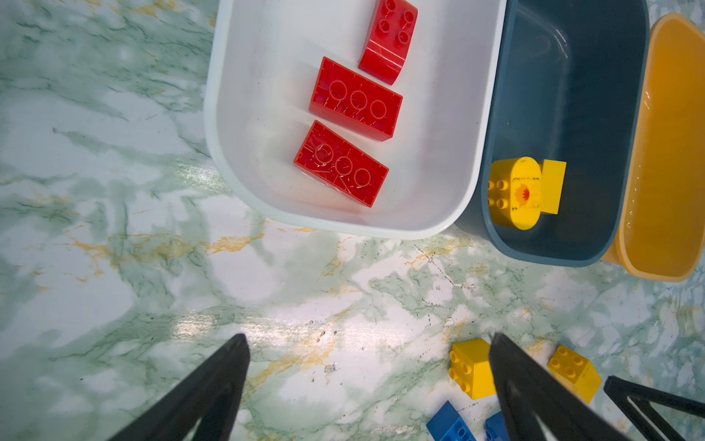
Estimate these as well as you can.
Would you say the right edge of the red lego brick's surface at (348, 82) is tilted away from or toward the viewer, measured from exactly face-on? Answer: away from the viewer
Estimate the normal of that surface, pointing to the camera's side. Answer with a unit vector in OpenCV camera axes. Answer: [0.25, 0.21, -0.95]
